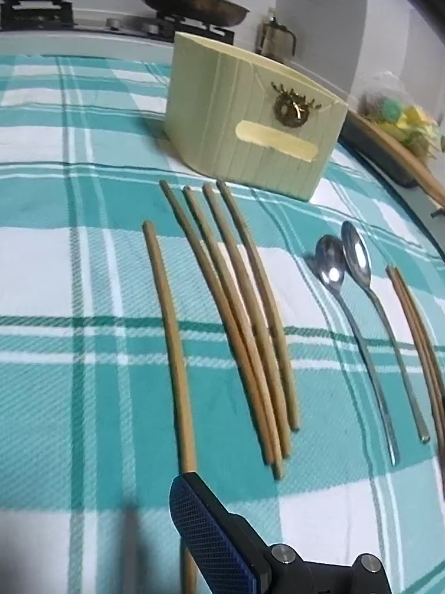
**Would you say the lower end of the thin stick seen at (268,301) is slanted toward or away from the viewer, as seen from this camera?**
Toward.

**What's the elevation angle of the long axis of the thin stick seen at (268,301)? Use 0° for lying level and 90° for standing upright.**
0 degrees.

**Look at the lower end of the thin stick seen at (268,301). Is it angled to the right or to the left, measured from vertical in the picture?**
Right.

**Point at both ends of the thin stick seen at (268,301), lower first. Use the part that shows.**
(296,430) and (220,179)

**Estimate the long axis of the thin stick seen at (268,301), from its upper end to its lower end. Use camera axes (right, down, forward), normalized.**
x=0.16, y=0.74, z=-0.65

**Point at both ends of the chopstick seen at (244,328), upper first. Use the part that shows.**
(183,187) and (279,478)

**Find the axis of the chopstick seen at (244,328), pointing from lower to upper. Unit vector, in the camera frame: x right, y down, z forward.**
x=-0.26, y=-0.74, z=0.62

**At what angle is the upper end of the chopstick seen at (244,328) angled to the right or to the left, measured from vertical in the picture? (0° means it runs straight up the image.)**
18 degrees left.

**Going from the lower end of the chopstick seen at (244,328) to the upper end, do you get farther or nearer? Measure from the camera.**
Farther.

